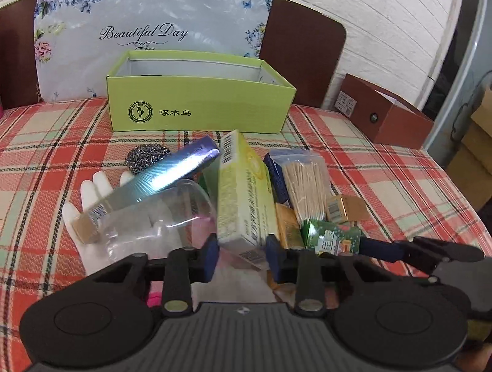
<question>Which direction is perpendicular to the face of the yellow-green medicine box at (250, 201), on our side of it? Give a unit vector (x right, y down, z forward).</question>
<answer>[0.76, -0.49, -0.42]</answer>
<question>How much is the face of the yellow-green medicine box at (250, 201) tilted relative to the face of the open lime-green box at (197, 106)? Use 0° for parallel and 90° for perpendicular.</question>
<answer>85°</answer>
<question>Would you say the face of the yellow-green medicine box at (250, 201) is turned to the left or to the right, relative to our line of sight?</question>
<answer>to the right</answer>
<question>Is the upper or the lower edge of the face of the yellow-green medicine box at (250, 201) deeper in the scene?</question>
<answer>the upper edge</answer>
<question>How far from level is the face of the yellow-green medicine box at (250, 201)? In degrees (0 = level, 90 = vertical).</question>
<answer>36°</answer>
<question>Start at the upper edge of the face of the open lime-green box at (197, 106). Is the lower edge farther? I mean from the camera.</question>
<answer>yes</answer>
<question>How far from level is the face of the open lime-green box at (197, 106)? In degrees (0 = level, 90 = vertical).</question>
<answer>89°</answer>
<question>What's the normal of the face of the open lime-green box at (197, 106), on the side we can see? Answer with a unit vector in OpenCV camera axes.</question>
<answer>[0.25, 0.75, -0.61]</answer>
